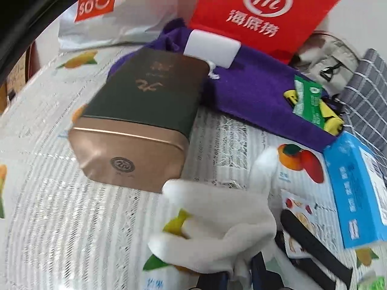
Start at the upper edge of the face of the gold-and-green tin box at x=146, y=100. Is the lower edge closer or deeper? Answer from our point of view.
closer
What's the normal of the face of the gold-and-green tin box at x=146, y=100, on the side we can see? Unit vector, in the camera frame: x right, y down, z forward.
x=0.21, y=-0.61, z=-0.76
